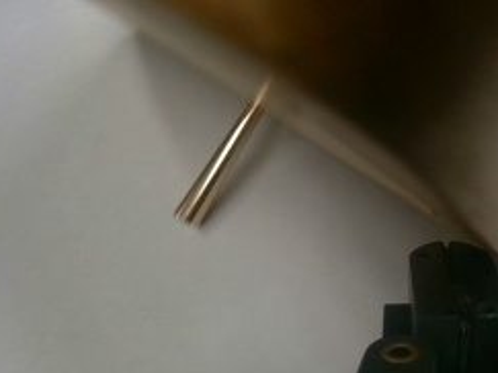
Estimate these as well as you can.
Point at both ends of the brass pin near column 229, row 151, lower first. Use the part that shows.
column 186, row 222 and column 272, row 80
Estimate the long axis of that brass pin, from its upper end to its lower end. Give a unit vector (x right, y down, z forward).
(-0.45, 0.82, -0.34)
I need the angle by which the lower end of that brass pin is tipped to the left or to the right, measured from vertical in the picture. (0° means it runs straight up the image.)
31° left.
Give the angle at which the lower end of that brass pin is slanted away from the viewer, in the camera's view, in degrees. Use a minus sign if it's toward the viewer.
-23
